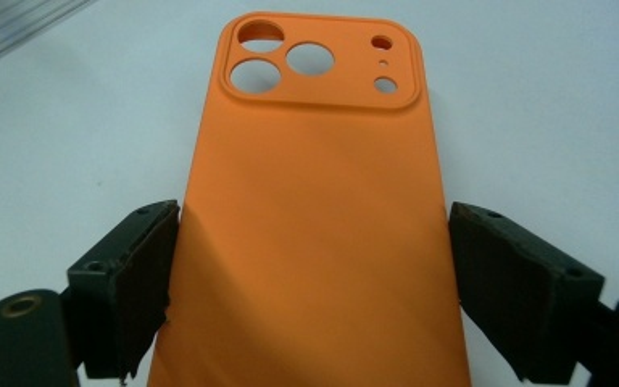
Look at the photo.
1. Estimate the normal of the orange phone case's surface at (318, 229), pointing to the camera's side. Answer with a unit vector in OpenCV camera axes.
(0.07, -0.41, -0.91)
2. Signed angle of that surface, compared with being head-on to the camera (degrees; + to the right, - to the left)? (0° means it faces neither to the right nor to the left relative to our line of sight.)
5
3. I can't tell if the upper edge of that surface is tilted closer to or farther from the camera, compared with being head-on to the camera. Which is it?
farther
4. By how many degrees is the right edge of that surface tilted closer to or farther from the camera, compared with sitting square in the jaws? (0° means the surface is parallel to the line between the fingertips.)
closer by 2 degrees
